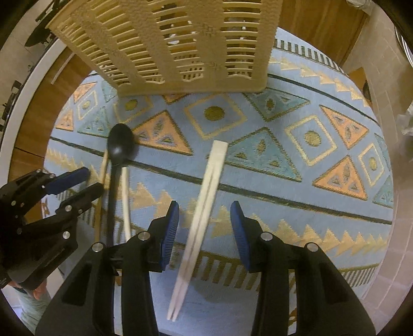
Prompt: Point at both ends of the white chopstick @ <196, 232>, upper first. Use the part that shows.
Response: <220, 141> and <171, 320>

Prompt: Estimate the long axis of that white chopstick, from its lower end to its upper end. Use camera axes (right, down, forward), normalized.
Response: [0.26, -0.96, 0.12]

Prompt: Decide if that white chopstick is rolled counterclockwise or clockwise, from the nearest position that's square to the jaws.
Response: Clockwise

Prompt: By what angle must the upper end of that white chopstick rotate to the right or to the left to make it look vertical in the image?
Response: Turn it 15° to the left

